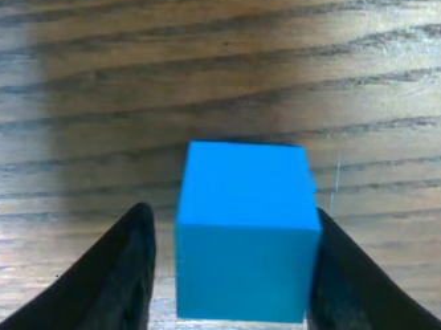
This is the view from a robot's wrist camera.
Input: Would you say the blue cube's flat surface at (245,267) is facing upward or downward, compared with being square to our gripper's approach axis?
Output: Up.
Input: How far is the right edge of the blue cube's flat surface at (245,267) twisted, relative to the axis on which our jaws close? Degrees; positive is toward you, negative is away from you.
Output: -2
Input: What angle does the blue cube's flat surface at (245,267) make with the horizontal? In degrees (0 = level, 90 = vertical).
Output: 5°.
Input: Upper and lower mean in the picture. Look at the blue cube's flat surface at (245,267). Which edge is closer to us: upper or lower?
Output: Upper.
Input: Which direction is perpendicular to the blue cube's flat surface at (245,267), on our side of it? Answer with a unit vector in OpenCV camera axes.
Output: [-0.05, 0.51, -0.86]
